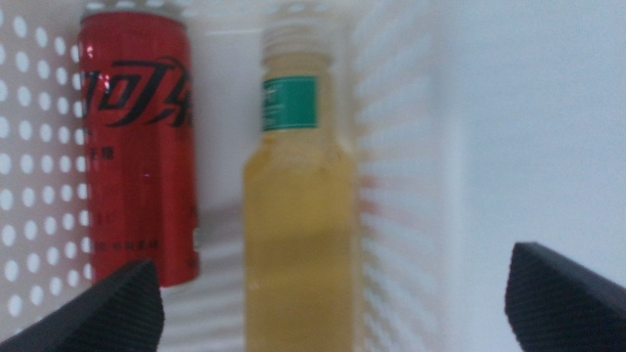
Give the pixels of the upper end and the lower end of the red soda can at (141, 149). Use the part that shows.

(133, 1) and (148, 289)

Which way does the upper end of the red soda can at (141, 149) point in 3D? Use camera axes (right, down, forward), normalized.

(-0.04, -1.00, -0.02)

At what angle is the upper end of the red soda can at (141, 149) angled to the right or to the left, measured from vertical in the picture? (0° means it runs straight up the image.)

to the left by 3°

